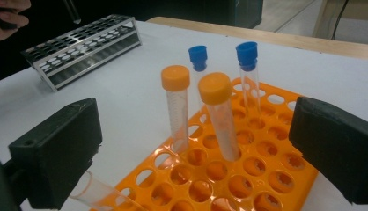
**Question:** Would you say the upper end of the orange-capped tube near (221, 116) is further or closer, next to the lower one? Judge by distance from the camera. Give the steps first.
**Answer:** Ends: upper (211, 73); lower (232, 161)
Axis, lower to upper (right, down, forward): (-0.29, -0.69, -0.67)
Result: closer

